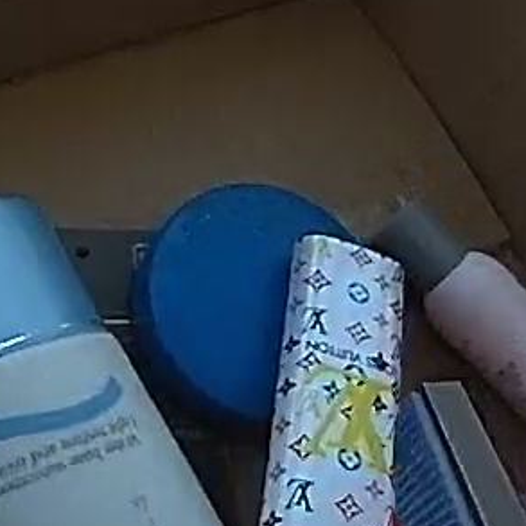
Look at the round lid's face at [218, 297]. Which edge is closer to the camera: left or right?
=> The left edge.
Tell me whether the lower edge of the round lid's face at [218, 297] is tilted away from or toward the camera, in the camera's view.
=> Toward the camera.
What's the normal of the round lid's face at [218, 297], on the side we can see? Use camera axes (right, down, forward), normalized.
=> x=0.39, y=-0.37, z=-0.84
